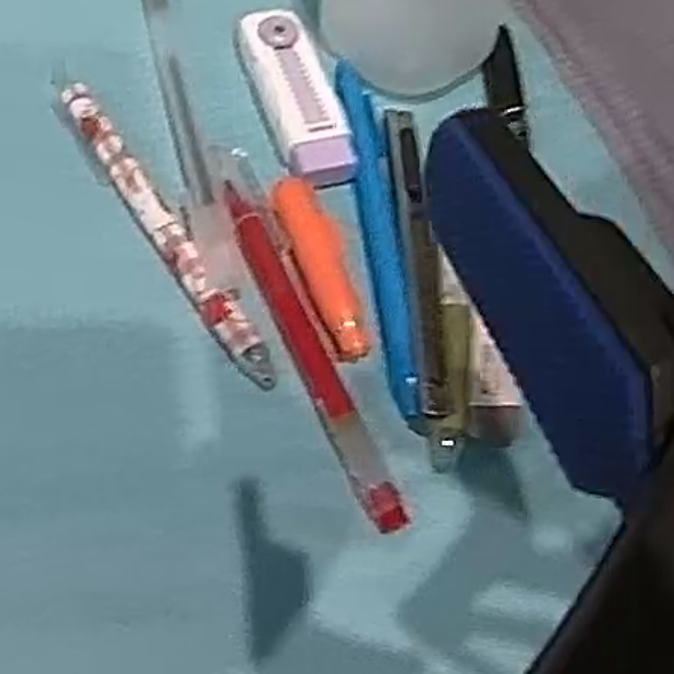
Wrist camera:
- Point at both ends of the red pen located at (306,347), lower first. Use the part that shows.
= (394,532) and (217,159)
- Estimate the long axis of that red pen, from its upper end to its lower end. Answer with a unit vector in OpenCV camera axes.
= x=0.43, y=0.84, z=-0.32
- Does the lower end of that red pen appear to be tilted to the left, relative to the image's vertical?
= No
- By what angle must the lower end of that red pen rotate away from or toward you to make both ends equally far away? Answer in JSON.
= {"turn": "away", "degrees": 20}
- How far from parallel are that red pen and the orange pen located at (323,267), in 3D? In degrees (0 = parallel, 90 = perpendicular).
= 5 degrees
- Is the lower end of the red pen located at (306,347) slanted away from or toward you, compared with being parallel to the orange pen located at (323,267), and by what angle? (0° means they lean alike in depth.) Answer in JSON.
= {"direction": "none", "degrees": 0}
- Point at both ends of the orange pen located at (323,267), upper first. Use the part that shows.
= (286,174) and (358,360)
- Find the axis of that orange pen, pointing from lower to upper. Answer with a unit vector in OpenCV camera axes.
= x=-0.34, y=-0.88, z=0.33
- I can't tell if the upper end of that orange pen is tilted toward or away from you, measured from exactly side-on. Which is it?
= Away
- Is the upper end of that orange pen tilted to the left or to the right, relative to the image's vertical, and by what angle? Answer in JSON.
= {"direction": "left", "degrees": 21}
